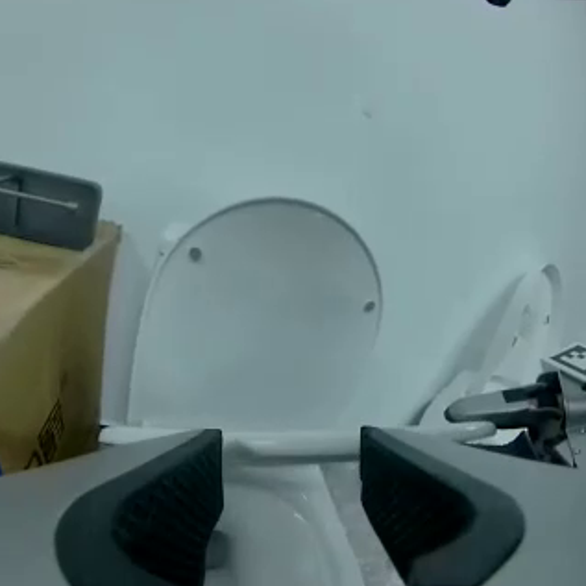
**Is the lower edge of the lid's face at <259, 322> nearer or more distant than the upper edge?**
More distant.

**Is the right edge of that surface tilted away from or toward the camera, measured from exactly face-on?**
Away.

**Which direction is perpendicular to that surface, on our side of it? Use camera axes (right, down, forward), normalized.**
[0.29, 0.32, -0.90]

